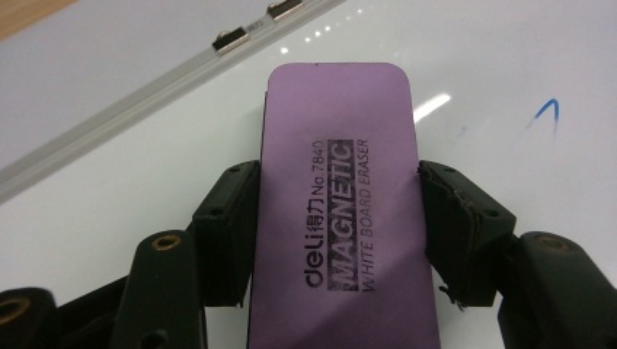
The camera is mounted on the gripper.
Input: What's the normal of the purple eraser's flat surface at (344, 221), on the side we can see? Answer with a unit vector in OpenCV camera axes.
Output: x=-0.02, y=-0.38, z=-0.93
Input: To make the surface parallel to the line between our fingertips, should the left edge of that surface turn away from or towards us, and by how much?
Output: Turn it 1° towards us
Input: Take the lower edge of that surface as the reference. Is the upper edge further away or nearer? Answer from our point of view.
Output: Further away
